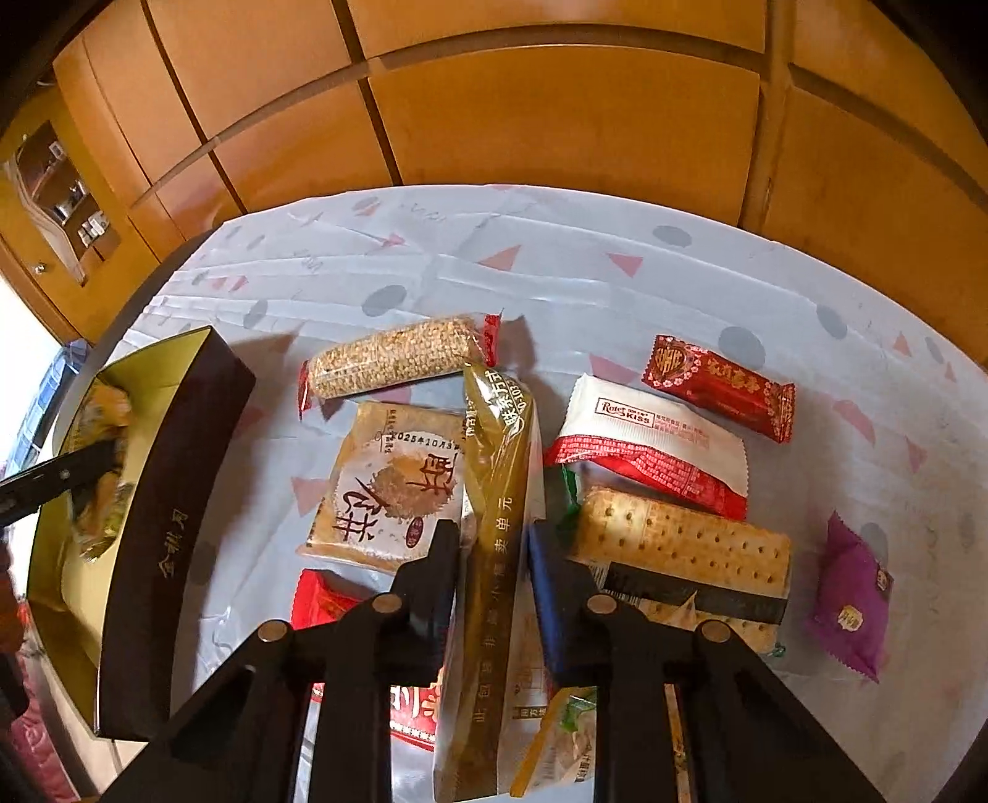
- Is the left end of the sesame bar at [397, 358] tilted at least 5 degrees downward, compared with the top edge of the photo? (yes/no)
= yes
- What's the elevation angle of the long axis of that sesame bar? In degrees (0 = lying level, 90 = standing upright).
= 1 degree
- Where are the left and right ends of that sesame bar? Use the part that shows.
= [292, 386] and [503, 334]
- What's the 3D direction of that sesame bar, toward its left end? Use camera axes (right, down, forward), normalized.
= x=-0.98, y=0.19, z=0.03
